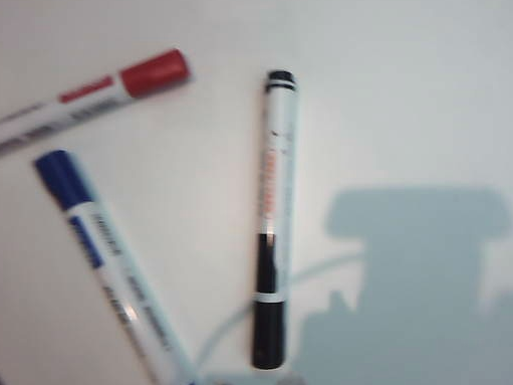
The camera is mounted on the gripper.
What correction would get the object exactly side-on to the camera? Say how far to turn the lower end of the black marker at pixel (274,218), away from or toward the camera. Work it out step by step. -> Ends: lower (268,368); upper (280,70)
Axis, upper to lower (right, down, forward): (-0.05, 0.99, -0.11)
Result: turn it away from the camera by 4 deg
